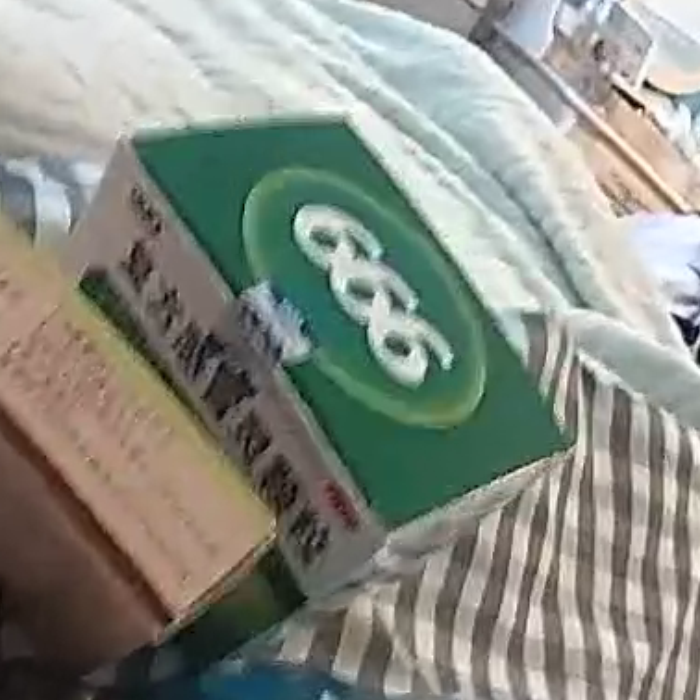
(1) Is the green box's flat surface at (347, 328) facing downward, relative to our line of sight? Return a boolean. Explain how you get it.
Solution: Normal (right, down, forward): x=0.54, y=-0.54, z=-0.65
Result: false
